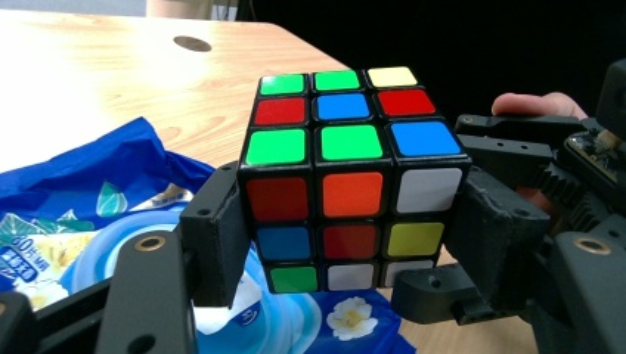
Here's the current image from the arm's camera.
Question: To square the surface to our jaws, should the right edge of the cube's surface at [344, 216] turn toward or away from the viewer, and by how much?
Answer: 0 degrees

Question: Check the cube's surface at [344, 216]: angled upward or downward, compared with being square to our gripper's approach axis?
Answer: down

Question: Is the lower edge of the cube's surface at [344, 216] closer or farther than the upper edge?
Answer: farther

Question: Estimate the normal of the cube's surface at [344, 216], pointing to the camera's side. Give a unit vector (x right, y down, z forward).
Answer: (0.00, 0.59, -0.81)

